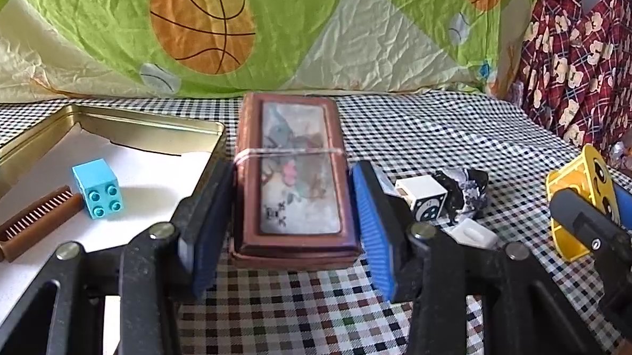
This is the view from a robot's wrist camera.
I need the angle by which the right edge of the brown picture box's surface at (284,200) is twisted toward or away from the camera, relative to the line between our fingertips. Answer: 5° away from the camera
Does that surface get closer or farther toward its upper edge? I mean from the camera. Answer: farther
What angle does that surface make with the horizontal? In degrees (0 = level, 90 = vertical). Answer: 28°
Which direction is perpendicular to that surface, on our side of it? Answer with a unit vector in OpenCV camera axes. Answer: [0.16, -0.46, -0.87]
